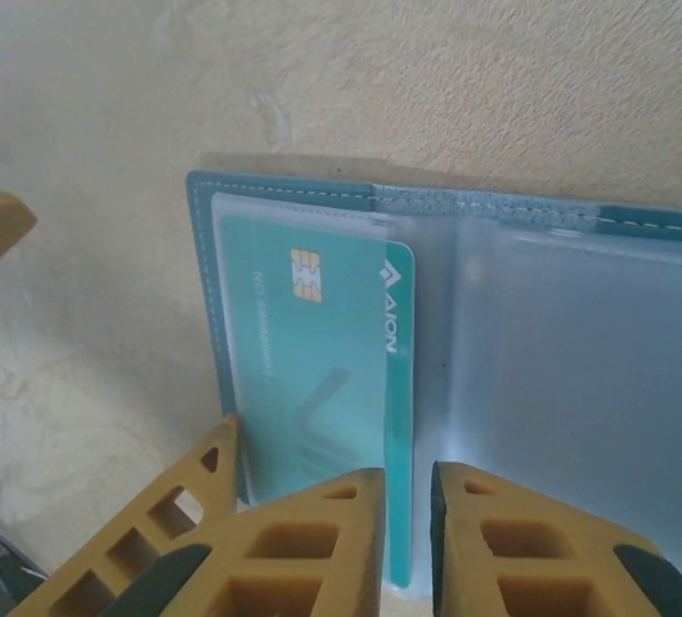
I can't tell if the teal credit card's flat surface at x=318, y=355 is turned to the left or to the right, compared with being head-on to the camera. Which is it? to the left
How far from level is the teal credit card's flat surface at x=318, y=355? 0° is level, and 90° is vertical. 1 degree
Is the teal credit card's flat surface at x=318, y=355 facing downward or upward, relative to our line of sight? downward
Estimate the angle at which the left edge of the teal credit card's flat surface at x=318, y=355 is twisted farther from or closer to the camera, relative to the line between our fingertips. 31 degrees farther from the camera
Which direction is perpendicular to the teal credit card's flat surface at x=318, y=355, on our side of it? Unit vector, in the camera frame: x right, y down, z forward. (-0.63, 0.27, -0.73)
